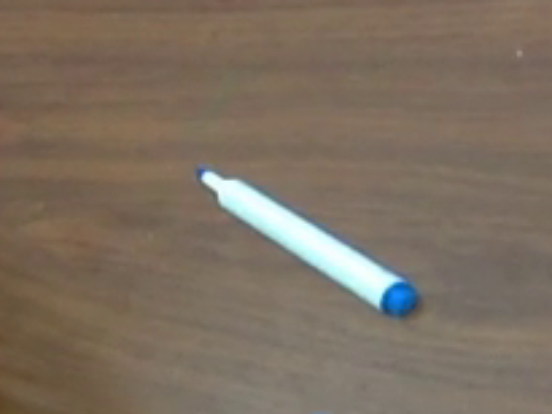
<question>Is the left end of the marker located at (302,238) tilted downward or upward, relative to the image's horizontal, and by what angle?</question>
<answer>upward by 32 degrees</answer>
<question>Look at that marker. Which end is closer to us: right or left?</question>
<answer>the right end</answer>
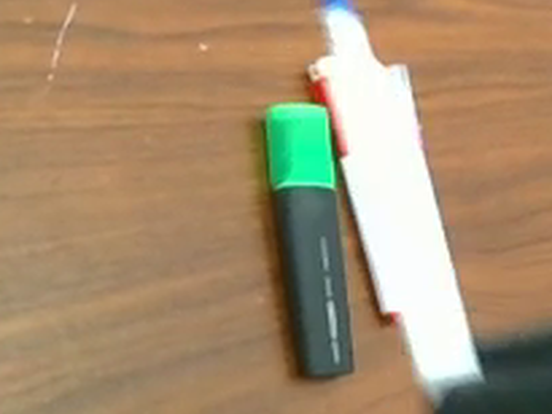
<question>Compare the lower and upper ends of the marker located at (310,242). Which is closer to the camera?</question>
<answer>the lower end</answer>
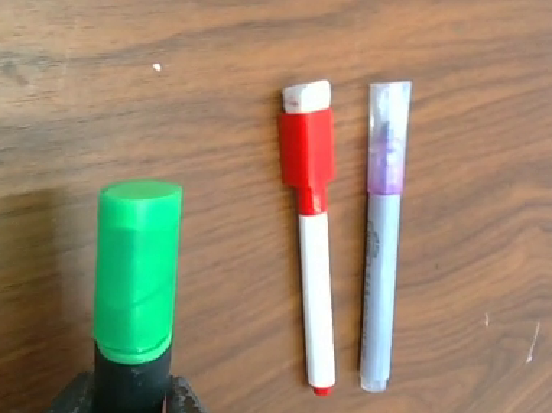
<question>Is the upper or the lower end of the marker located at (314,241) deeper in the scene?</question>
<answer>the lower end</answer>
